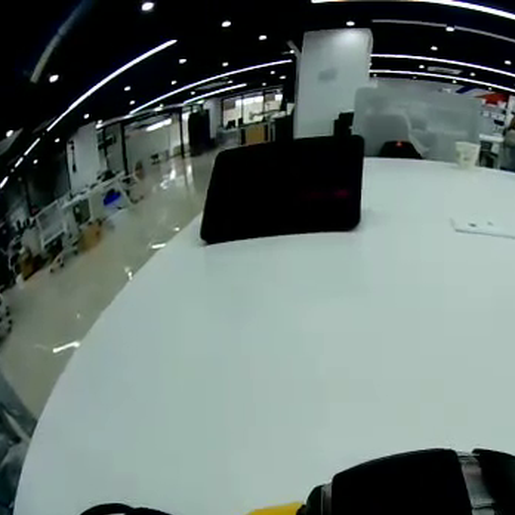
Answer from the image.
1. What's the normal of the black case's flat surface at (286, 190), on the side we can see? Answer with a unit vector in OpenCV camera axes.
(-0.32, -0.11, -0.94)
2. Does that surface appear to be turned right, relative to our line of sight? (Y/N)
N
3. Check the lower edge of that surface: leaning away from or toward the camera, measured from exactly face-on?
toward
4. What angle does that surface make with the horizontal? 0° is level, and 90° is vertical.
56°
